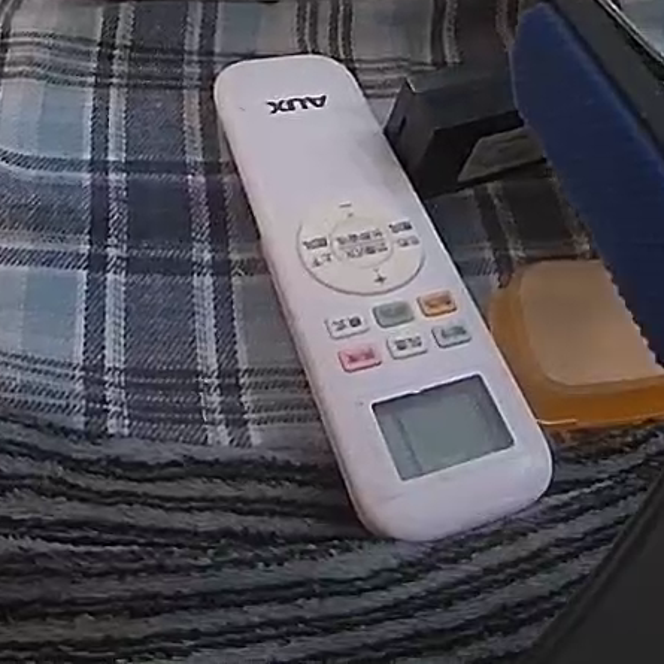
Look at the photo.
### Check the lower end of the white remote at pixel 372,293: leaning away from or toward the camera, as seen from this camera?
Toward the camera.

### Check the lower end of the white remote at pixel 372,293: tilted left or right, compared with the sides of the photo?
Right.

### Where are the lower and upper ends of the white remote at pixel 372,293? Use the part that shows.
473,530 and 268,49

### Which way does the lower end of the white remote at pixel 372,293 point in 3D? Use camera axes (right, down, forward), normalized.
x=0.31, y=0.83, z=-0.46

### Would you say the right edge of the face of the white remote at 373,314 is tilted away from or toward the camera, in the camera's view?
Away from the camera.

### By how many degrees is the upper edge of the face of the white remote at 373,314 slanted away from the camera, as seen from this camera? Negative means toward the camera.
33

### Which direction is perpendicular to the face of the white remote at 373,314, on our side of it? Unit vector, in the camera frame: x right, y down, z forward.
x=0.16, y=-0.52, z=-0.84

